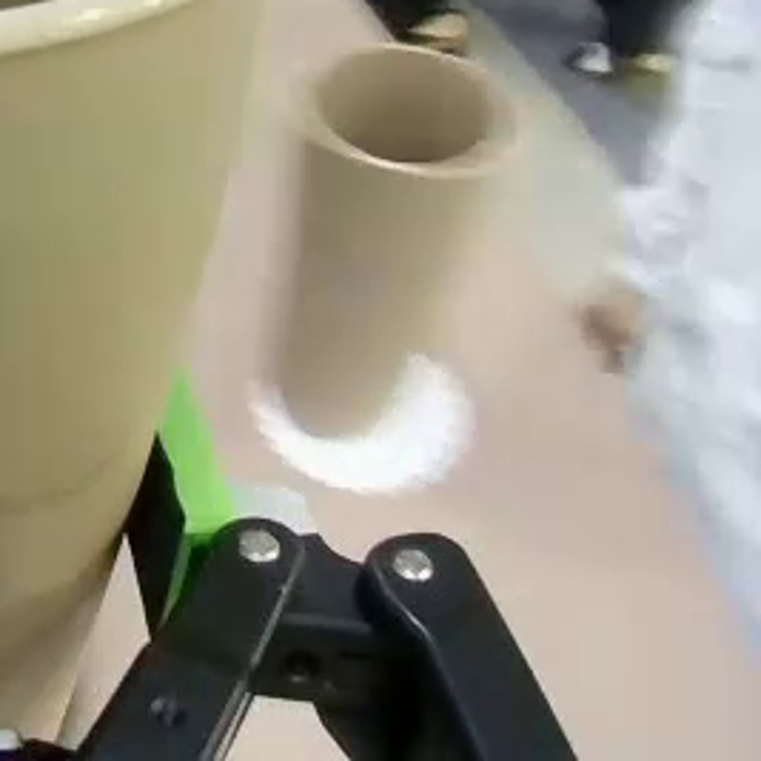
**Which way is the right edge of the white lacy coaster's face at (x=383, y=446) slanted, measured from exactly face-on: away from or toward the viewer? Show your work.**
Normal (right, down, forward): [0.19, -0.67, -0.72]
Result: Away from the viewer.

